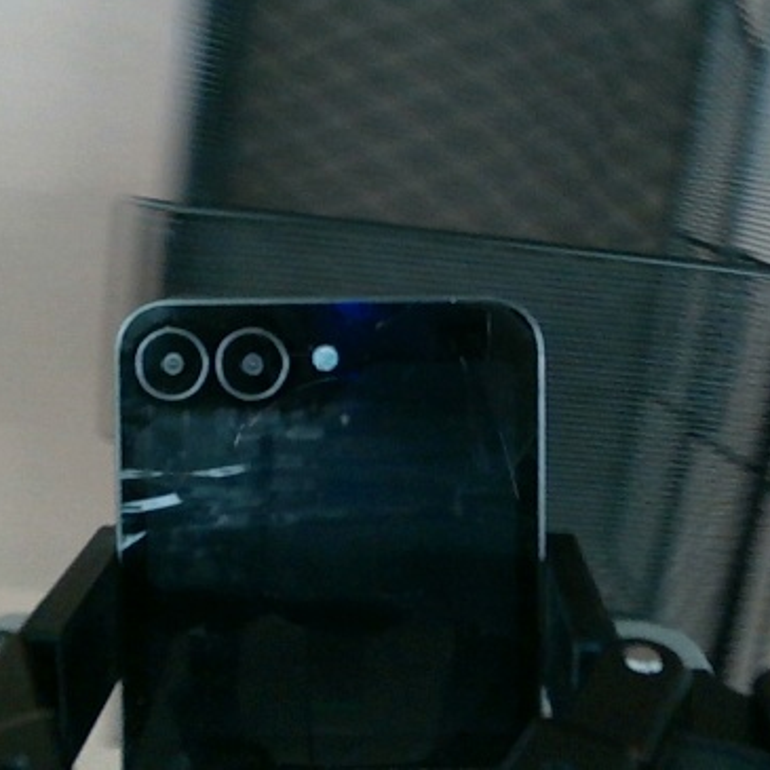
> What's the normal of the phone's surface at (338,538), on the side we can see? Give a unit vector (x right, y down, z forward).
(0.03, 0.13, -0.99)
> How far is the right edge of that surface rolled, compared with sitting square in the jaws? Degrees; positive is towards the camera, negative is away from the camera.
-2
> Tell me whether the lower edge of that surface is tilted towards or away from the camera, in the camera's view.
Away
